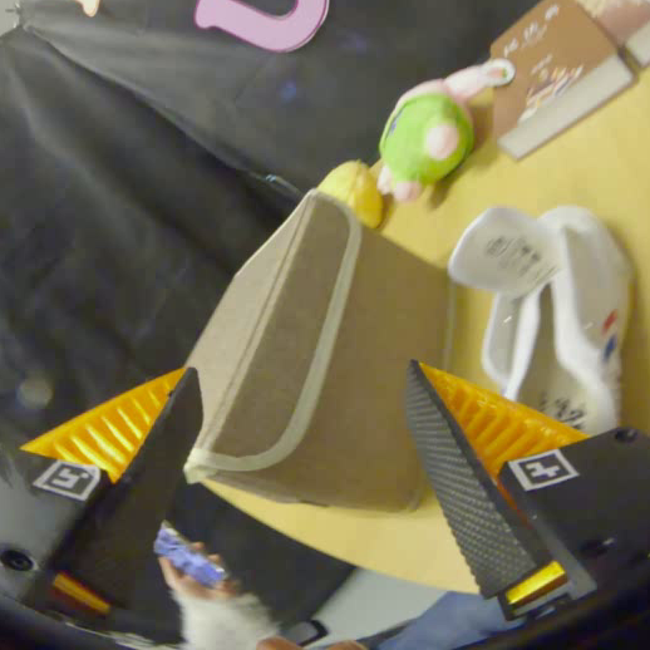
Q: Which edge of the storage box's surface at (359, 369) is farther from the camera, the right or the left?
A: right
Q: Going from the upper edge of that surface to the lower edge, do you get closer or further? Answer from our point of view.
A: closer
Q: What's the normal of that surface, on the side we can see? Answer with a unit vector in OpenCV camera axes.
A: [0.55, -0.29, -0.78]
